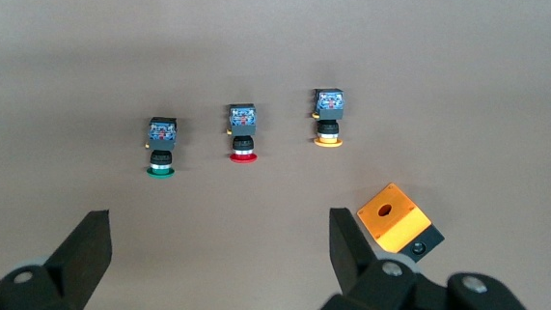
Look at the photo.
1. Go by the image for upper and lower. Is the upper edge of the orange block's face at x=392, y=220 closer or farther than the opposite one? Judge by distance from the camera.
Farther.
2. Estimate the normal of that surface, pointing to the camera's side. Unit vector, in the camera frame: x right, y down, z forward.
(-0.65, -0.67, -0.36)
